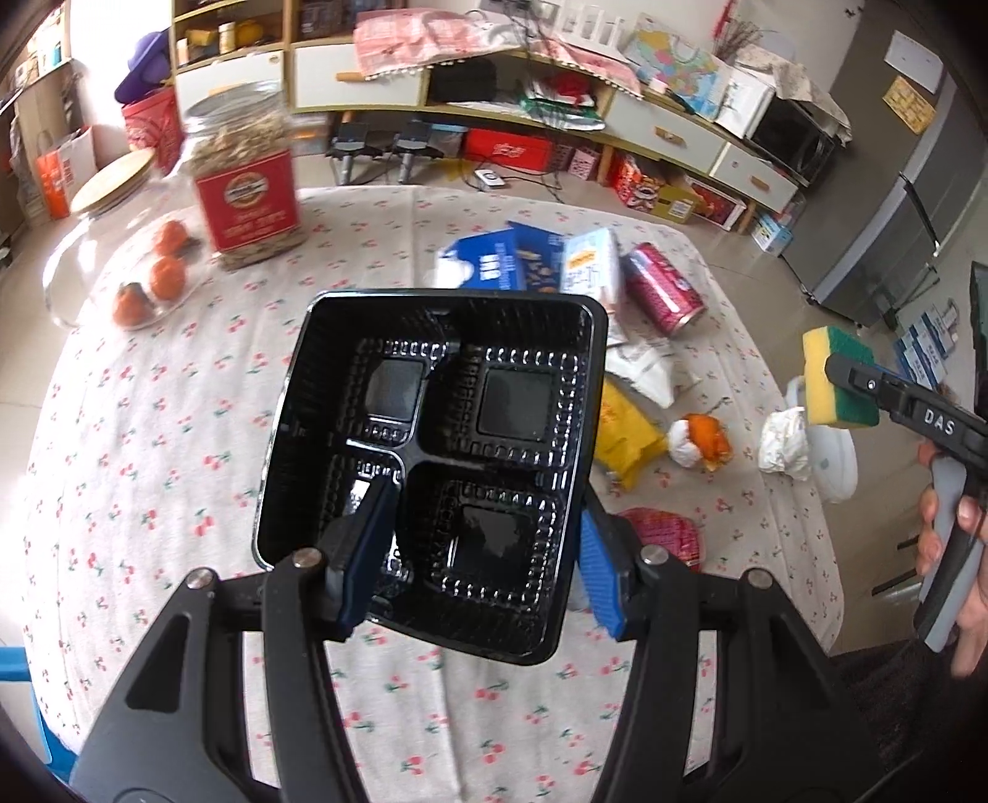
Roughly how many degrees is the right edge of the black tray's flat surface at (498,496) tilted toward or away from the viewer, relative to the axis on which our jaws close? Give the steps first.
Normal (right, down, forward): (-0.22, -0.29, -0.93)
Line between the fingertips: (1.00, 0.01, 0.05)
Result: 16 degrees toward
